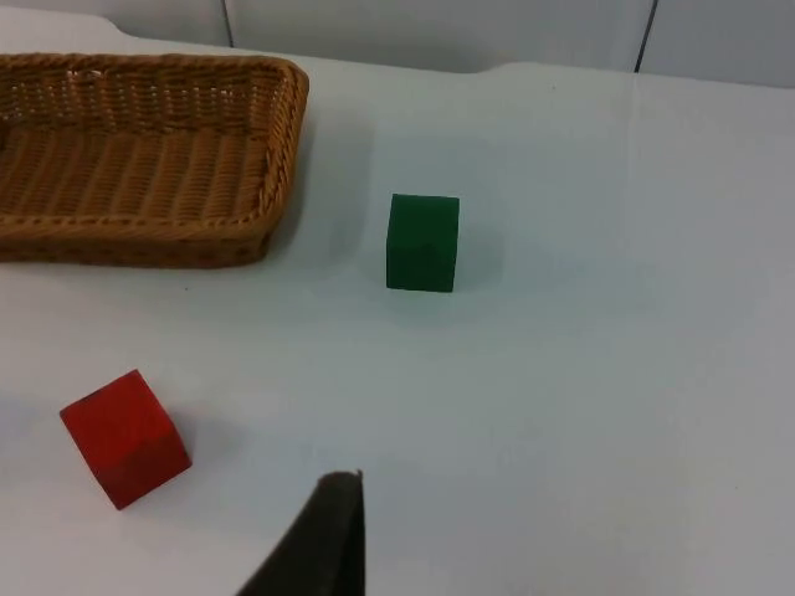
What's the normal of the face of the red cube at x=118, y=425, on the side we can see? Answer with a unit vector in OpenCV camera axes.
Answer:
x=-0.01, y=-0.65, z=-0.76
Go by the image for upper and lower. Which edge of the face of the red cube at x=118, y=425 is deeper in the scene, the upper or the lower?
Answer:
upper
